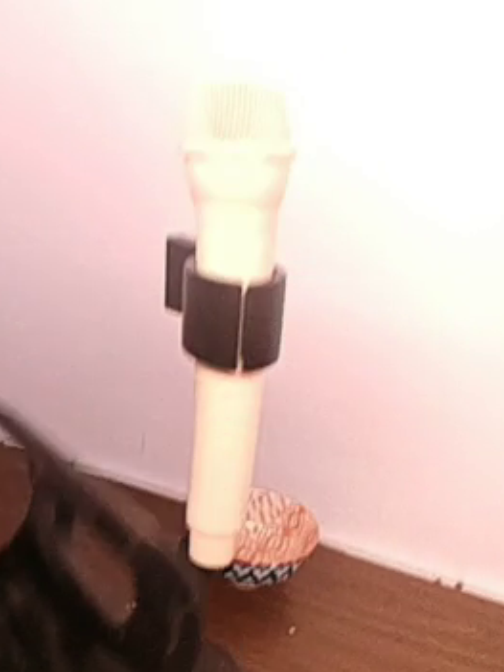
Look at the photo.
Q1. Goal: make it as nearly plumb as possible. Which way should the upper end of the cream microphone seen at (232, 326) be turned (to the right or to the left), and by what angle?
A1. Turn it right by 3°

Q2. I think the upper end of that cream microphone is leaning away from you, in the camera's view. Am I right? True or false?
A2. False

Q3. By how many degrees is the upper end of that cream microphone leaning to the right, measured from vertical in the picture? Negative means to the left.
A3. 2

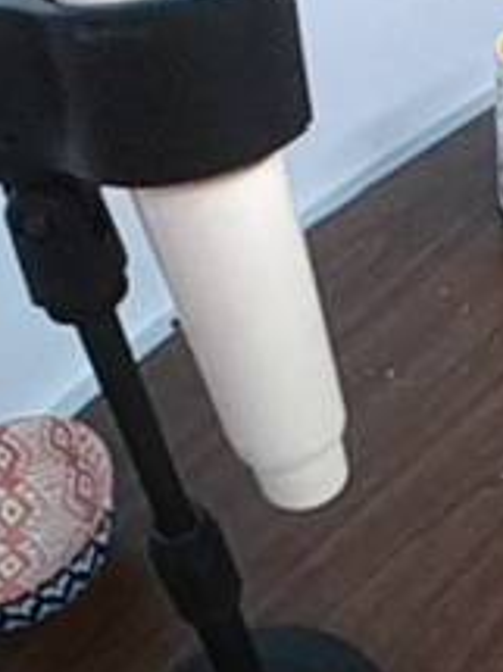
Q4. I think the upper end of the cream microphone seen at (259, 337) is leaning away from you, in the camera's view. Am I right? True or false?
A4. False

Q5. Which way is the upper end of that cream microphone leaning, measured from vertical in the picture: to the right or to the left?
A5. Left

